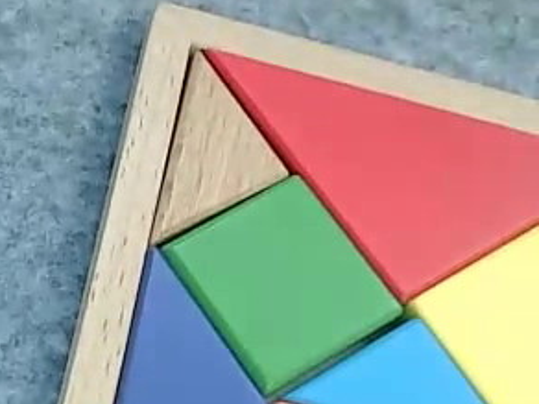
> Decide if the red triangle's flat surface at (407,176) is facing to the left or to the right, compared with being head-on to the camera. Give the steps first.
Normal (right, down, forward): (0.38, -0.51, -0.77)
Result: To the right
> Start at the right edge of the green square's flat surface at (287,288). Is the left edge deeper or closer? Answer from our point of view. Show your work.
Normal (right, down, forward): (0.37, -0.51, -0.78)
Result: Closer
